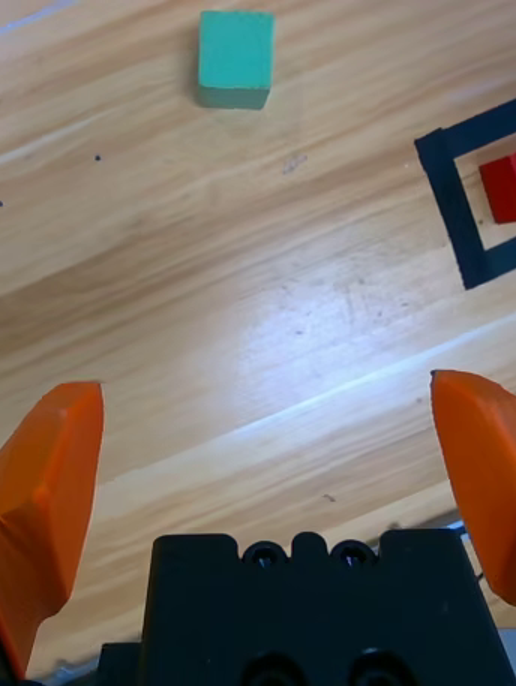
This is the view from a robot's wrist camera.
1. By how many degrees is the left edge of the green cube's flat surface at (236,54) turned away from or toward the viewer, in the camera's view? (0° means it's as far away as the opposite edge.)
3° toward the viewer
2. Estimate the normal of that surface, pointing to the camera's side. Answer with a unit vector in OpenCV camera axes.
(0.09, 0.11, -0.99)
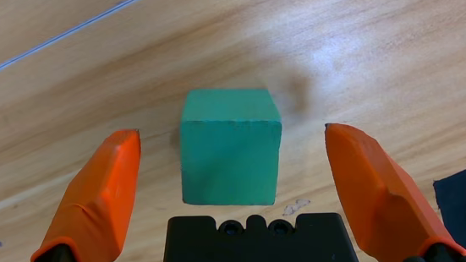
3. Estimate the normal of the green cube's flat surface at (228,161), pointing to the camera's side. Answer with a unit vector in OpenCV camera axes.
(0.05, 0.42, -0.91)
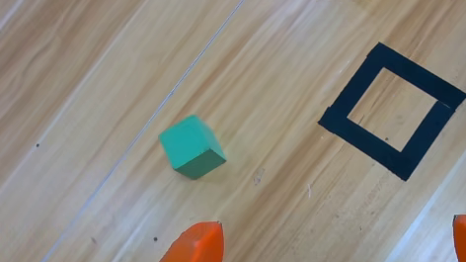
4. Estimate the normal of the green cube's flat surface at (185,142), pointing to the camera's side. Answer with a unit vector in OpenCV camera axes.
(-0.36, -0.35, -0.86)
